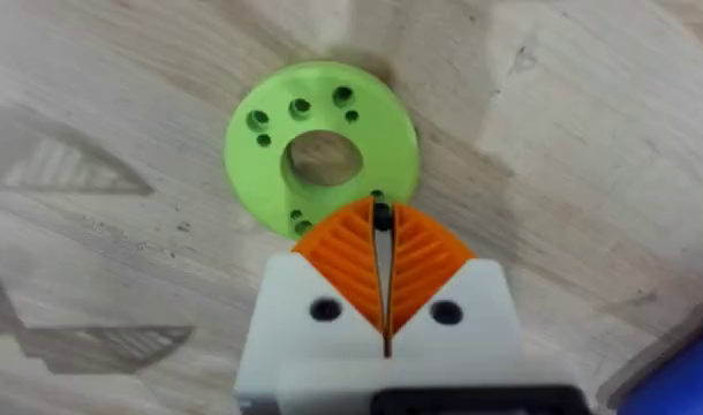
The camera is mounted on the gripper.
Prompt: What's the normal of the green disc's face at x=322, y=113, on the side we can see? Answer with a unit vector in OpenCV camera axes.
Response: (-0.03, 0.51, -0.86)

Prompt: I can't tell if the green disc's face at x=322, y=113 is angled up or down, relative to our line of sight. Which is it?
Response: down

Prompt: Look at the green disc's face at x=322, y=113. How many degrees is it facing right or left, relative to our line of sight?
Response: 6° left

